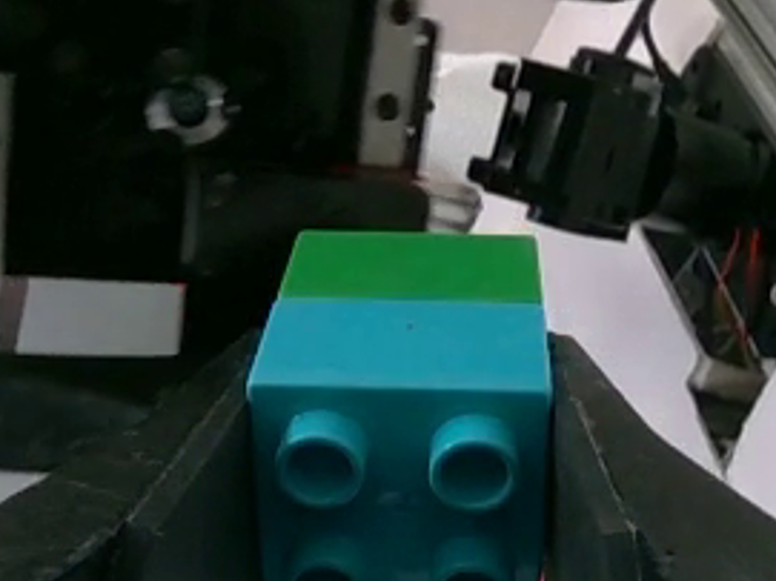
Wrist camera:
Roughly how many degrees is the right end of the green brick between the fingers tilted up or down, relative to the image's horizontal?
2° down
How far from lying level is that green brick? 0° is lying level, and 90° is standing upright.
59°
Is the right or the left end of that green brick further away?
the left end
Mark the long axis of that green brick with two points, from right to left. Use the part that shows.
(540, 273) and (282, 262)
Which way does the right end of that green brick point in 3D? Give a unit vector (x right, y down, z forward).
x=0.99, y=0.05, z=-0.16
